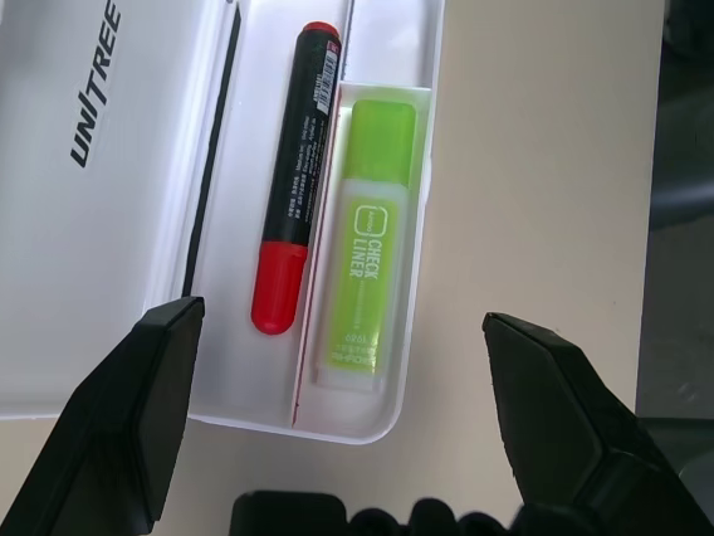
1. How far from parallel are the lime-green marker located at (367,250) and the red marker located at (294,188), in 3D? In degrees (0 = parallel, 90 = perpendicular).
0°
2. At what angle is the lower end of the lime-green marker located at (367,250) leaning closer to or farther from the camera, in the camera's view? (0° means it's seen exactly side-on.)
17° closer to the camera
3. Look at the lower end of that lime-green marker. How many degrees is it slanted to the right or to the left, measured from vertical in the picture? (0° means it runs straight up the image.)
8° to the left
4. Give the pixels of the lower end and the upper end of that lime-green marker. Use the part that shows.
(348,389) and (388,102)
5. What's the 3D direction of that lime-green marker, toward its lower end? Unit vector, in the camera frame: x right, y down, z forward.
[-0.13, 0.96, -0.24]
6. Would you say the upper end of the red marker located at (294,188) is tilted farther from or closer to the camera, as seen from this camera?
Farther from the camera
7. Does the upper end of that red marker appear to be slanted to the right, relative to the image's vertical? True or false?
True
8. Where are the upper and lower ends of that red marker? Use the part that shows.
(321,22) and (269,334)
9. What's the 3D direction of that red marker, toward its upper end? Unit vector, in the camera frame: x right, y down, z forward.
[0.13, -0.96, 0.23]
